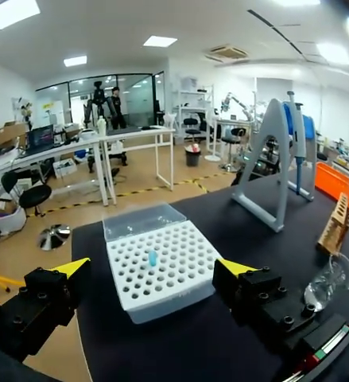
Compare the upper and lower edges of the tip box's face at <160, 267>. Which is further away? upper
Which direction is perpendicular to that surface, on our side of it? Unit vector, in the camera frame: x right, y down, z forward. x=0.04, y=-0.88, z=-0.47
